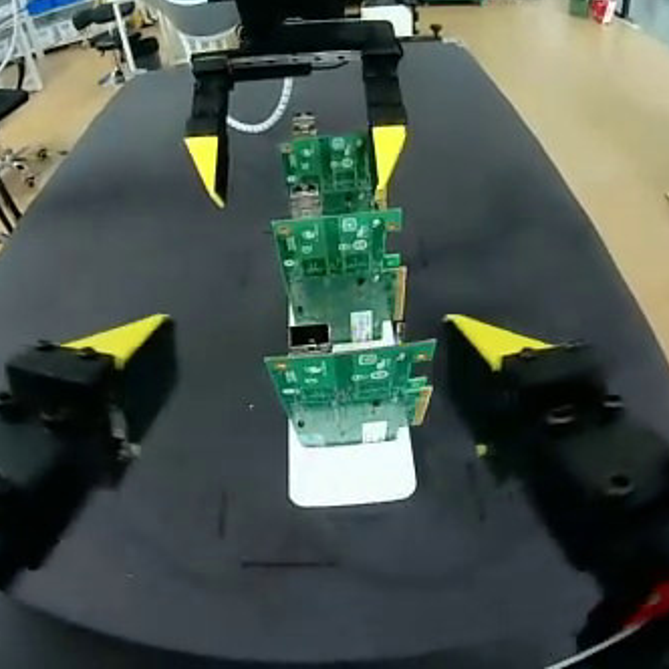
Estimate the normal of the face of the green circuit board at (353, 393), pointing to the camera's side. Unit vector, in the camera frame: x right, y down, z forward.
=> (0.06, 0.84, -0.55)
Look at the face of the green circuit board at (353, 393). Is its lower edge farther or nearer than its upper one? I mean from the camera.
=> farther
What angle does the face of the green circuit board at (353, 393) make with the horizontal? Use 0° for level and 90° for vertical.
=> 89 deg
